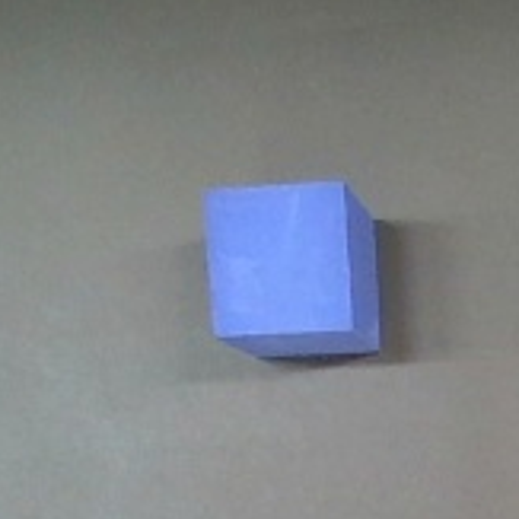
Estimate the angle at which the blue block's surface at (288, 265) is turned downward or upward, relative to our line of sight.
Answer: up by 11 degrees
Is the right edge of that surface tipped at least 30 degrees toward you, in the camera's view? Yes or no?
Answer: no
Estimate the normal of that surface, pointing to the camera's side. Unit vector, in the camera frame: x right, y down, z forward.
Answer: (-0.28, -0.18, -0.94)
